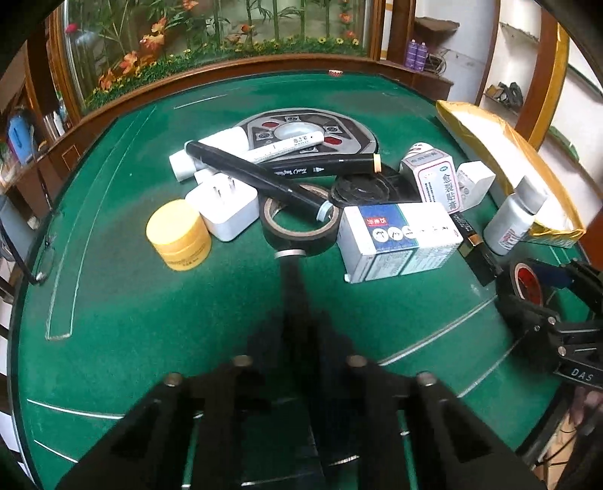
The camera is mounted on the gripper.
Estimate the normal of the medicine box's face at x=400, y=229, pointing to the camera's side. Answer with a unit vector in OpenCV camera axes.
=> (0.02, -0.55, -0.83)
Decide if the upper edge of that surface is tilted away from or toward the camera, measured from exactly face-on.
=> Away
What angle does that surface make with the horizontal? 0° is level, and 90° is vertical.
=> 4°
